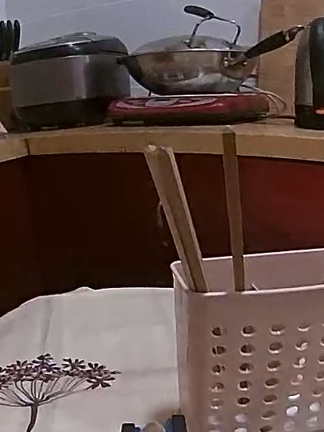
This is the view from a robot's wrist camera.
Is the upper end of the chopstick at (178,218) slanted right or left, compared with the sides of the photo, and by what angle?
16° left
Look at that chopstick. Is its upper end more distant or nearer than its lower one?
nearer
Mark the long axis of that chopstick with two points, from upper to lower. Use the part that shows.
(156,142) and (200,293)
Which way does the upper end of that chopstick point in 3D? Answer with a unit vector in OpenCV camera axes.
x=-0.24, y=-0.77, z=-0.59
